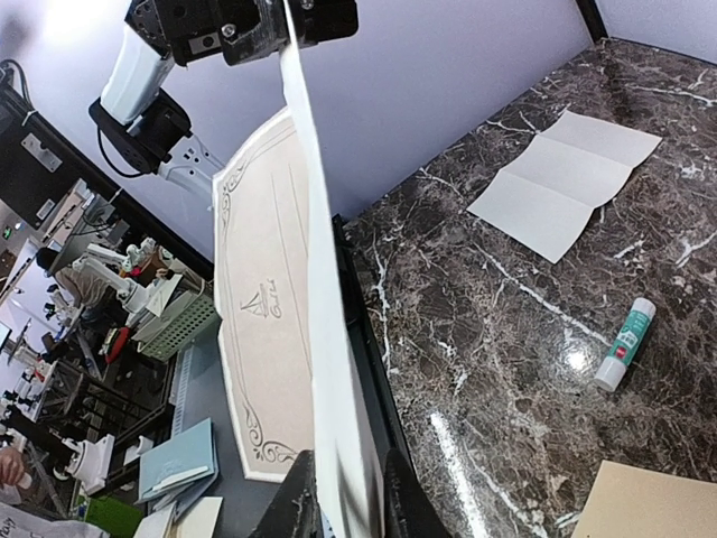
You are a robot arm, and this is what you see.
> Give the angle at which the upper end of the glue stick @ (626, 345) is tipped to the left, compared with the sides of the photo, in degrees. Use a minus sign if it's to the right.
-28
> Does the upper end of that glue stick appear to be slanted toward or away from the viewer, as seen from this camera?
Away from the viewer.
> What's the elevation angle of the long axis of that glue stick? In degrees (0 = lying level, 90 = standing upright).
0°.
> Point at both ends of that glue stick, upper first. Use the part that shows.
(648, 300) and (601, 387)
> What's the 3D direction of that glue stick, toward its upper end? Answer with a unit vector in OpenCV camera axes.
(0.64, -0.76, 0.12)
